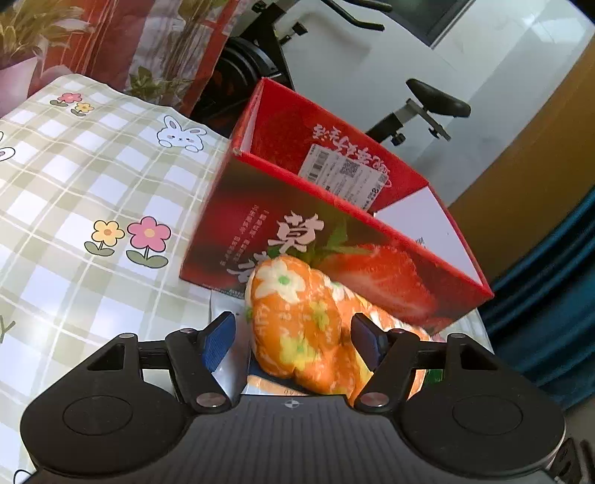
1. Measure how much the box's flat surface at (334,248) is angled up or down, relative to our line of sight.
45° down
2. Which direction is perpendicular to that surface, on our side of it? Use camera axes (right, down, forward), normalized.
[0.02, 0.69, -0.73]
